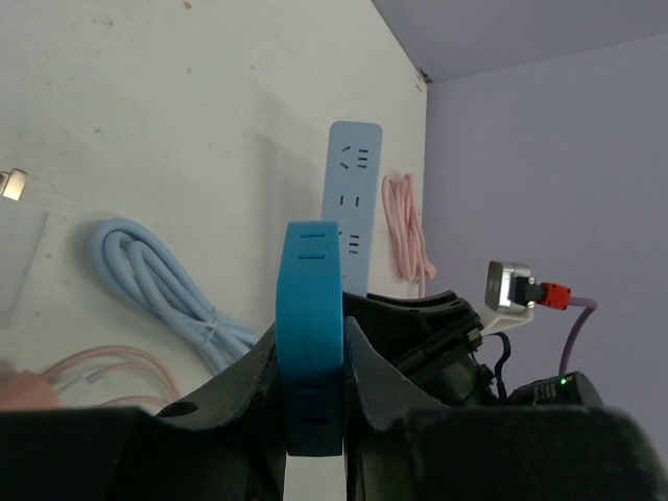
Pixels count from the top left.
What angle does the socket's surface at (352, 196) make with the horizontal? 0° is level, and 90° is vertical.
61 degrees.

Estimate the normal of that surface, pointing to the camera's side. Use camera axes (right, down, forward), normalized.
[-0.03, 0.00, -1.00]

